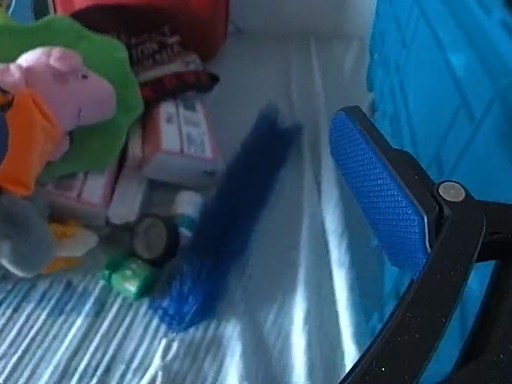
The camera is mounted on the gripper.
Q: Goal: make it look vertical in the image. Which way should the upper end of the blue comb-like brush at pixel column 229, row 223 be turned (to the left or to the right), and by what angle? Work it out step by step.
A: Ends: upper column 280, row 110; lower column 170, row 330
Result: Turn it 27 deg left.
